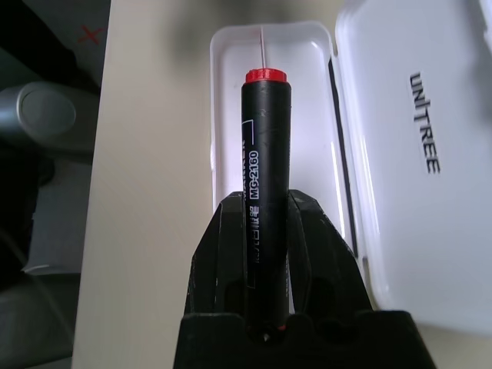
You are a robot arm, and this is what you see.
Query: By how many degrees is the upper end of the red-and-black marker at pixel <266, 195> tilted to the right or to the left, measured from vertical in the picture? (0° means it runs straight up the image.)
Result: 0°
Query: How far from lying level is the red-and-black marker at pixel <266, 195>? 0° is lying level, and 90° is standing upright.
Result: 17°
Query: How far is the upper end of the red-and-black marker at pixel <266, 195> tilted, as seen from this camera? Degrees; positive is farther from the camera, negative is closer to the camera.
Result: -8
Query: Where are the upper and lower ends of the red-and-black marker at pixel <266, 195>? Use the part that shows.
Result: <264, 68> and <266, 326>
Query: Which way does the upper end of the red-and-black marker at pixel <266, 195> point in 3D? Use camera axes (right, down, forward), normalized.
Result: [-0.01, -1.00, -0.08]
